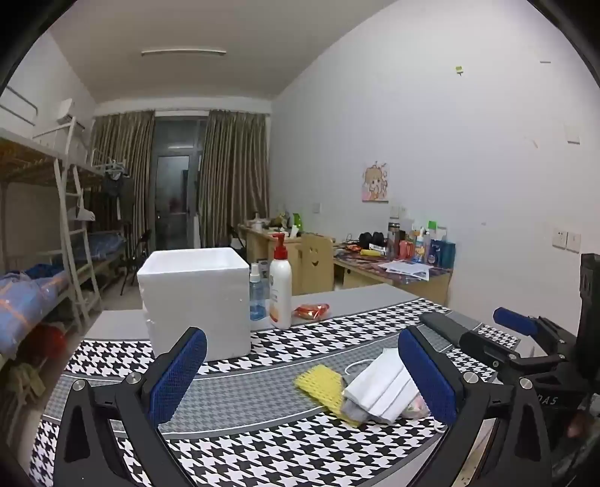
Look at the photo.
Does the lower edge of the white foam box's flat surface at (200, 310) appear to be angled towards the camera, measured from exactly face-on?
No.
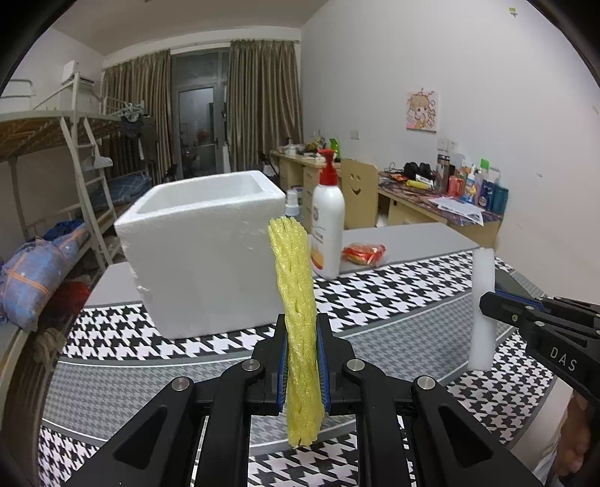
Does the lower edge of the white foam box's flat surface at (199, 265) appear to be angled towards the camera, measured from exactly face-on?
No.
